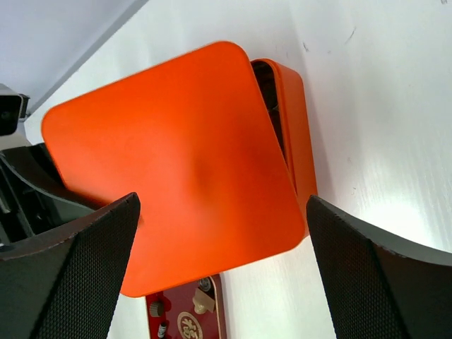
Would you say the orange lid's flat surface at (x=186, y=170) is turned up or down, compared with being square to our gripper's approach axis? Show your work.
Normal (right, down, forward): (-0.08, 0.14, -0.99)
Fingers: (0.01, -0.77, 0.64)
Result: up
